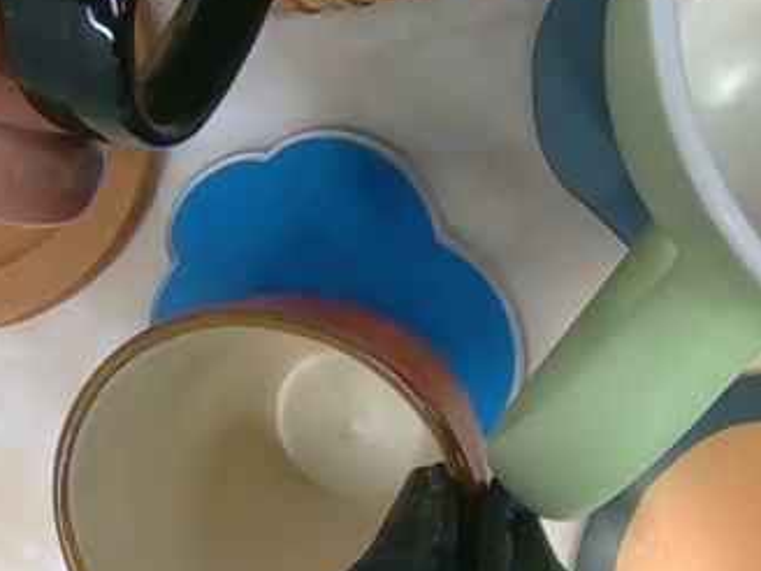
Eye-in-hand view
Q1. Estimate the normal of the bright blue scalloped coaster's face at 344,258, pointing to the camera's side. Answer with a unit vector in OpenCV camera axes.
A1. x=-0.13, y=0.07, z=-0.99

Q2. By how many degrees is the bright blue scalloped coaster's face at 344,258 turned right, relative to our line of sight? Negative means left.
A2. -10

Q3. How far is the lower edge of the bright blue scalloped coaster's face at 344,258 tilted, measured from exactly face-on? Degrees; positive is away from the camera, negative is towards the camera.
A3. 3

